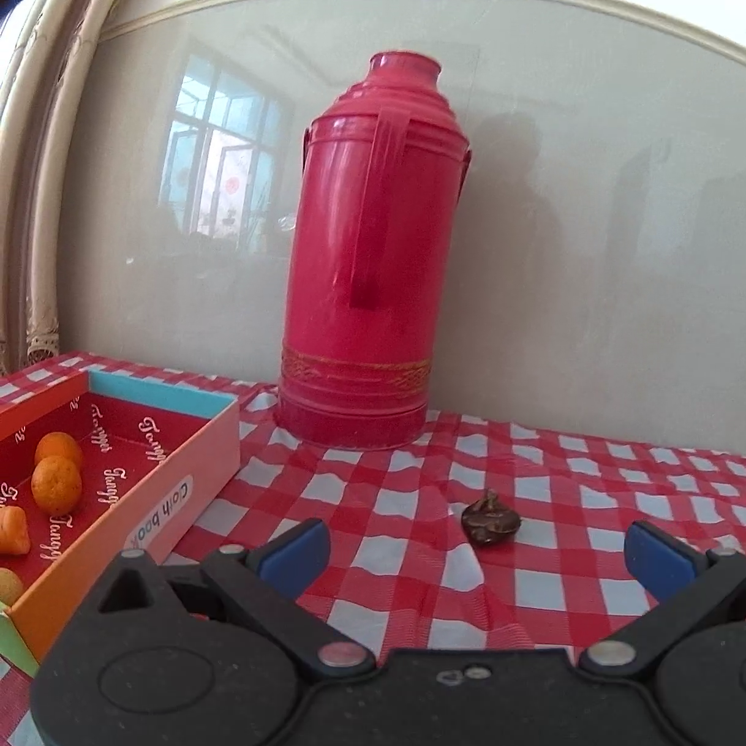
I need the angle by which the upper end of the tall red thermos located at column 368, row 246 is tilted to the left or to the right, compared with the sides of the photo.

right by 9°

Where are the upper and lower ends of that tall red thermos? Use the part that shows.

column 407, row 51 and column 347, row 447

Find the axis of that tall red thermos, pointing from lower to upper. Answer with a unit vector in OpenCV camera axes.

x=0.10, y=-0.94, z=-0.31

